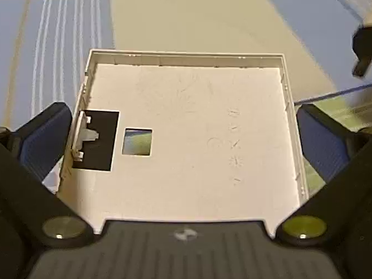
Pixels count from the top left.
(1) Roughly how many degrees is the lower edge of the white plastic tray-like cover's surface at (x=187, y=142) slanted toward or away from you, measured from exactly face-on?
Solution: 29° toward.
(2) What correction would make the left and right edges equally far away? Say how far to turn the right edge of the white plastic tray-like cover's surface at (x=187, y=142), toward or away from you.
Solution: Turn it 2° away from me.
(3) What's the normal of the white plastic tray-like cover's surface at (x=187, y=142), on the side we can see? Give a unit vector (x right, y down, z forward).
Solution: x=-0.04, y=-0.48, z=-0.87
